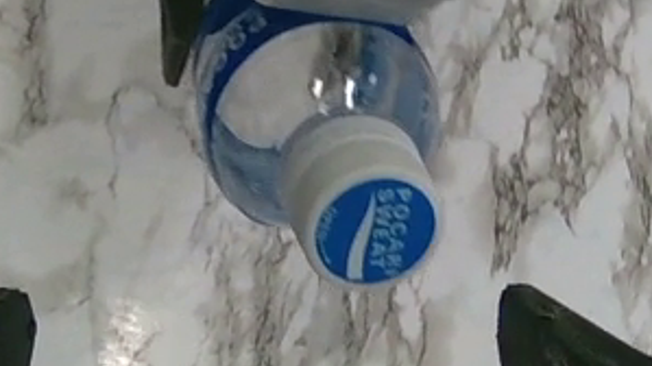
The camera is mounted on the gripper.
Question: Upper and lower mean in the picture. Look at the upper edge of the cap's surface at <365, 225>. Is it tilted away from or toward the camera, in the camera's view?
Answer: Toward

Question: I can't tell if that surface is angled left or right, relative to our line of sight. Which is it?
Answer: Right

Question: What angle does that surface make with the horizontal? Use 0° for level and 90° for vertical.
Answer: 26 degrees

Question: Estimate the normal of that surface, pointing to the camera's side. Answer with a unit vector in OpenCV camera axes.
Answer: [0.20, 0.44, -0.87]

